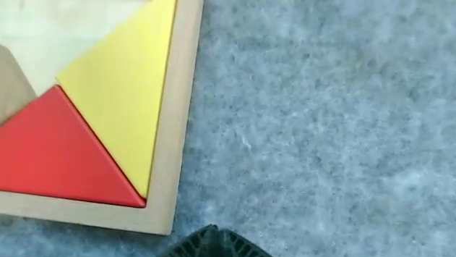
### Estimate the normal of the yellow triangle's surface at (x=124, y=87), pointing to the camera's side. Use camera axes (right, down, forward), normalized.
[-0.10, -0.27, -0.96]

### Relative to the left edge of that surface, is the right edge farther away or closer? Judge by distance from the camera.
closer

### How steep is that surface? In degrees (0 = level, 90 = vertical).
1 deg

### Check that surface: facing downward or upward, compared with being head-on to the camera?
up

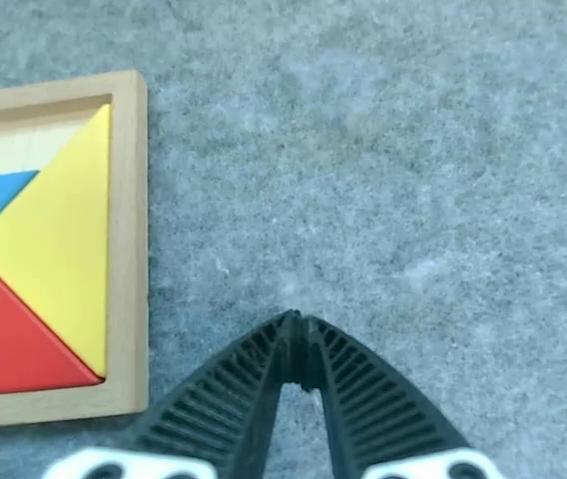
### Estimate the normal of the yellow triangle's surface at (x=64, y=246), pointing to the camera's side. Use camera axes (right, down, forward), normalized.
[-0.17, -0.24, -0.96]

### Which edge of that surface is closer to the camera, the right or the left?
right

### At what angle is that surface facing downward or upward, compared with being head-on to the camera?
15 deg up

